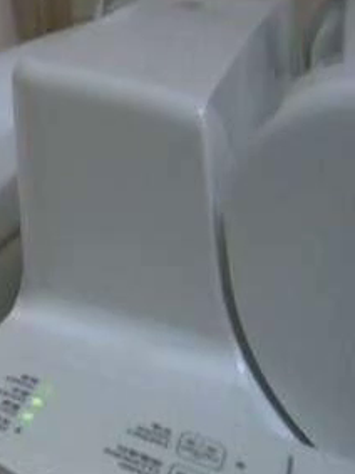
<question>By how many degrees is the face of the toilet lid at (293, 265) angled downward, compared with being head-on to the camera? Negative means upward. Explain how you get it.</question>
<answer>Normal (right, down, forward): [-0.17, 0.29, -0.94]
Result: 19</answer>
